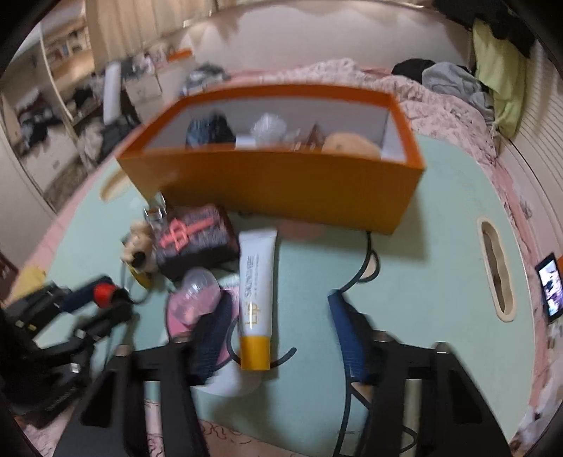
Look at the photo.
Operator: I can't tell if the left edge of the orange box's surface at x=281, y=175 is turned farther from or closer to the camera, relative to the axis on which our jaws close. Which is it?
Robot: farther
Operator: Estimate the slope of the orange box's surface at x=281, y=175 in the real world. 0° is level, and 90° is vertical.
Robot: 88 degrees
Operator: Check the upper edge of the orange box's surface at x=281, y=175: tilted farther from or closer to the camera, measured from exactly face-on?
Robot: closer
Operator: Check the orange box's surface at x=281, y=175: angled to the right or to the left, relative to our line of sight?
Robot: left
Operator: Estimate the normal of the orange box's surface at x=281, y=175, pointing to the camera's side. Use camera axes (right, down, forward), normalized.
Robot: (-0.23, 0.83, -0.51)
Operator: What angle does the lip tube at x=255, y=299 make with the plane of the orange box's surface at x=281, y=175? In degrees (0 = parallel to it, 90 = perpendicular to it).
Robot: 74 degrees
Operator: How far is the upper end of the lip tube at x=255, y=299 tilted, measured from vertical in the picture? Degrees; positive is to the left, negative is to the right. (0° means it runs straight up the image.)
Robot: -2
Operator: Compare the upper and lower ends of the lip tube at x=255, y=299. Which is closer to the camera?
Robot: lower
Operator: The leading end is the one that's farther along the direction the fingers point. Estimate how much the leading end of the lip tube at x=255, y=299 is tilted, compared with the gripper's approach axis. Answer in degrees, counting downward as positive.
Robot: -40
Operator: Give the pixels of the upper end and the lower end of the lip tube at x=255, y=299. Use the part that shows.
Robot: x=259, y=228 and x=254, y=370
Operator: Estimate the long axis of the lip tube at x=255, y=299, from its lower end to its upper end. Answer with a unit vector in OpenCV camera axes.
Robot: (-0.02, -0.79, 0.61)
